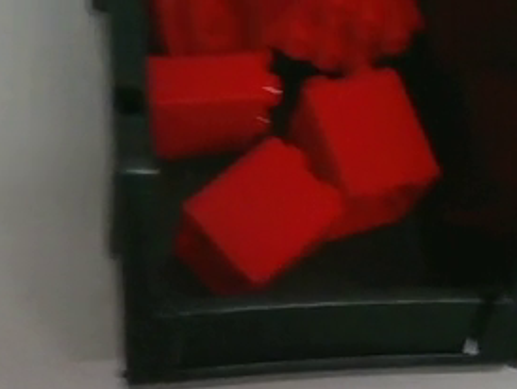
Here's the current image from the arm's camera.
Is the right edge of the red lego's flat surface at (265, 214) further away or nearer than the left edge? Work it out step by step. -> Normal (right, down, forward): (0.23, -0.45, -0.86)
Result: further away
